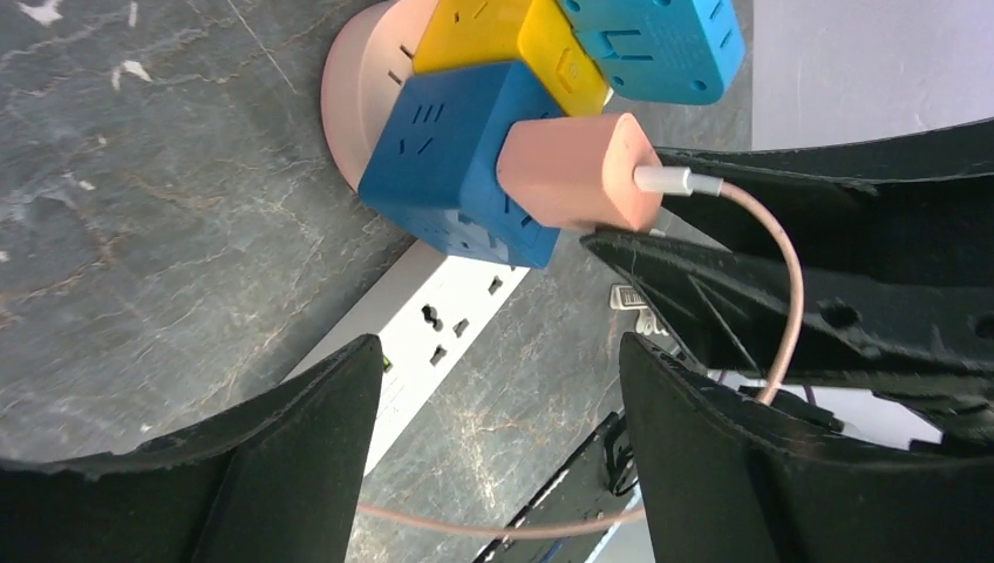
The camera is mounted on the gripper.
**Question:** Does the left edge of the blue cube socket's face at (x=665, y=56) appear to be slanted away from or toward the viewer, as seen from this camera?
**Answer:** Away.

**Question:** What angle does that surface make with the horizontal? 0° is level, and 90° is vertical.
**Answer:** 85 degrees.

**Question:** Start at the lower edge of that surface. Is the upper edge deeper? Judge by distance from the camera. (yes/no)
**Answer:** No.

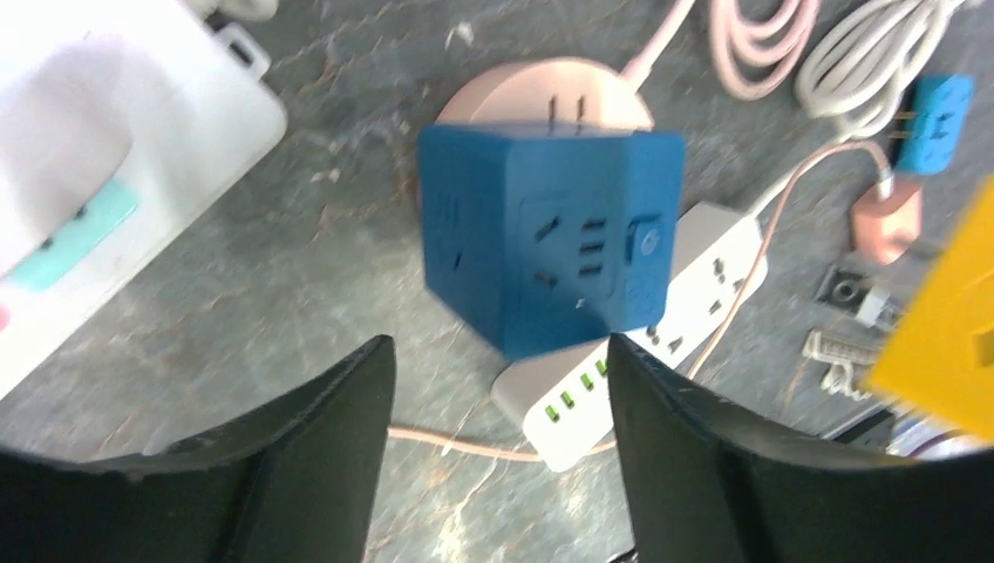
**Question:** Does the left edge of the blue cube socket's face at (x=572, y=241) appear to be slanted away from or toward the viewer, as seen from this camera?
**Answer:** Toward.

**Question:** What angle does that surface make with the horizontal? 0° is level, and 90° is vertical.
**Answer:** 1 degree.

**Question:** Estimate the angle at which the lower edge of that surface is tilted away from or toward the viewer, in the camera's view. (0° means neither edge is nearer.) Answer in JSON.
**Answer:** {"direction": "away", "degrees": 17}

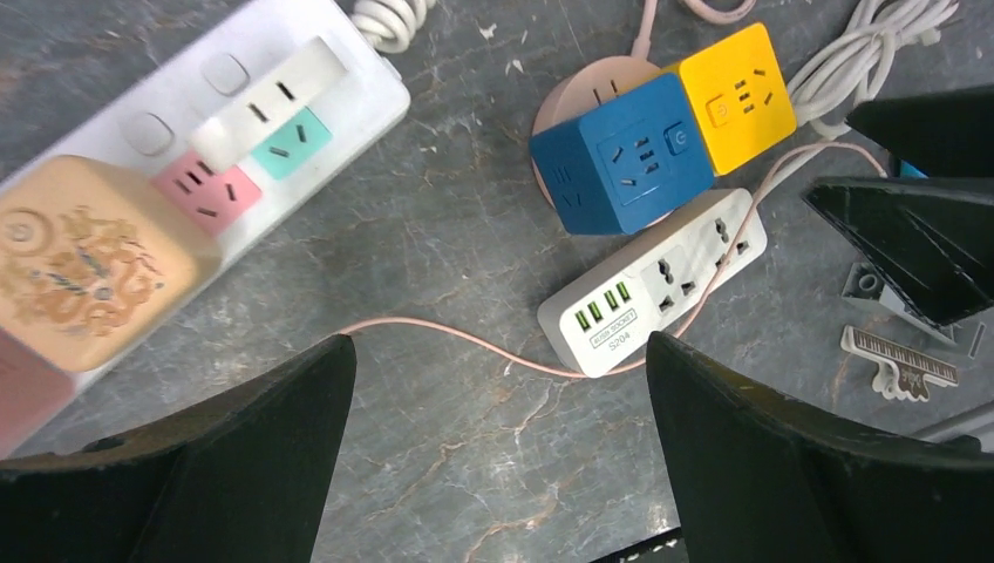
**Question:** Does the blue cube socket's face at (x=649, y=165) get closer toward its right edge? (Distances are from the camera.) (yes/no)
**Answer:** No.

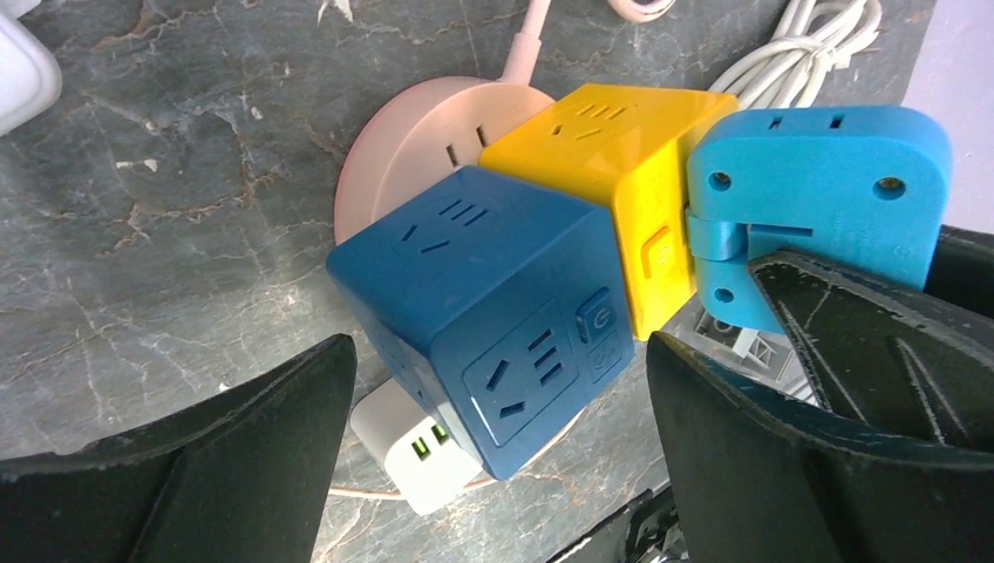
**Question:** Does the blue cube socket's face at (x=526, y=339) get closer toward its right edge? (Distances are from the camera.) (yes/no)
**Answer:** No.

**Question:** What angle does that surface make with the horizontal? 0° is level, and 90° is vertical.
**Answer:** 2 degrees.

